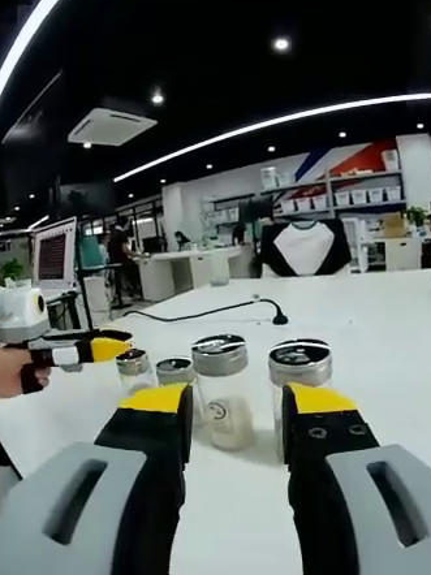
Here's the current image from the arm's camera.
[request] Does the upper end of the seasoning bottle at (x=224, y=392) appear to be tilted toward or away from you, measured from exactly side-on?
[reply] toward
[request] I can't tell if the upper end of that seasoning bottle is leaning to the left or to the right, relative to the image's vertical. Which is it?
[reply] left
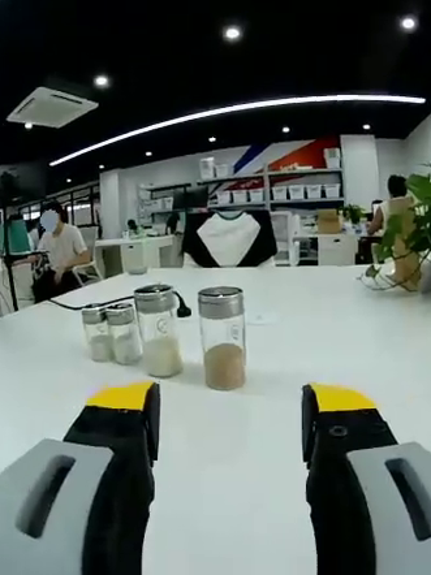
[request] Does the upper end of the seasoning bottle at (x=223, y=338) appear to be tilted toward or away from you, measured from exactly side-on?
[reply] toward
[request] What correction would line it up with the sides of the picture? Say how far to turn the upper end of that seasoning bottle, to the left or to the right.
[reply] turn it 3 degrees right
